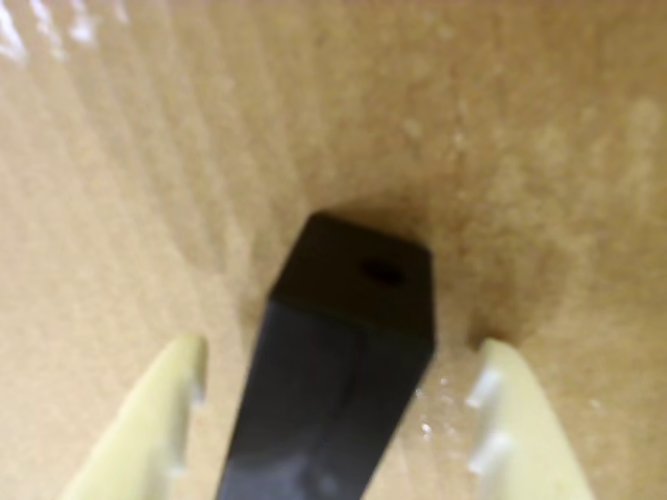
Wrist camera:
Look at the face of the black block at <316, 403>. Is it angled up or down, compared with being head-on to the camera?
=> Down
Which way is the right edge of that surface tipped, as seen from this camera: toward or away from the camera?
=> Toward
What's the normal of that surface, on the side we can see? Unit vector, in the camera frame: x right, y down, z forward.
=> x=-0.17, y=0.45, z=-0.88
